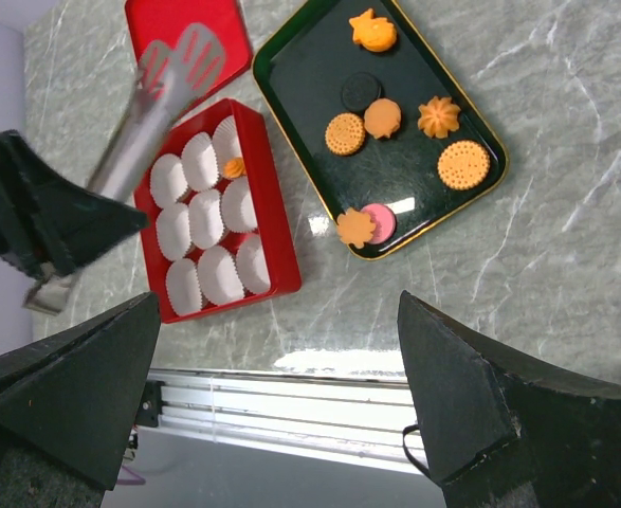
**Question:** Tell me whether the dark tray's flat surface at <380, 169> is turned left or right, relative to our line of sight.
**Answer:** left

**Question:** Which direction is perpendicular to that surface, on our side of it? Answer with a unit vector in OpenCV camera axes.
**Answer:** x=-0.47, y=-0.03, z=-0.88

